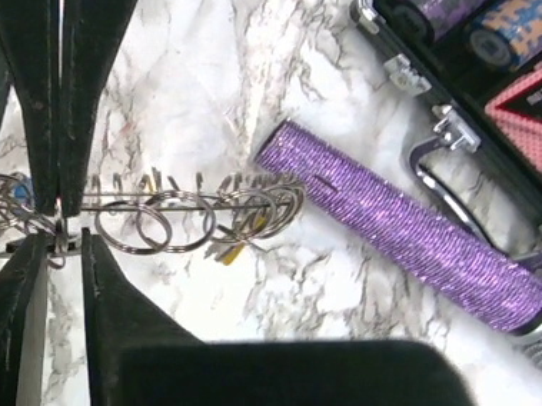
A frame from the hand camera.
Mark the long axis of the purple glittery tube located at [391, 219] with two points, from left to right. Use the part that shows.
[273, 133] and [537, 324]
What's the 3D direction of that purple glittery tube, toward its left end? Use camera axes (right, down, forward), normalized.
(-0.78, -0.61, -0.12)
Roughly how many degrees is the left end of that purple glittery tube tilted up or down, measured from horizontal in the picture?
Up by 36 degrees.
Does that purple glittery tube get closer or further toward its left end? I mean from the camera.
Closer.
